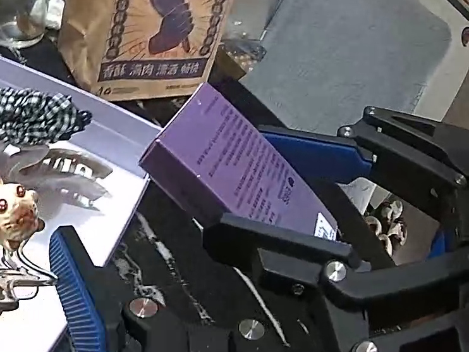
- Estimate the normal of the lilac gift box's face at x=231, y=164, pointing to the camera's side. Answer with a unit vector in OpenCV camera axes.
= [0.62, -0.49, -0.61]
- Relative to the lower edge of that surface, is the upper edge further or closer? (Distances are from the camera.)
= further
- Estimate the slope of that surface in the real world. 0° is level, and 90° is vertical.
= 11 degrees
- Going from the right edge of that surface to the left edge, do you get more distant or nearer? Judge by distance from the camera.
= nearer
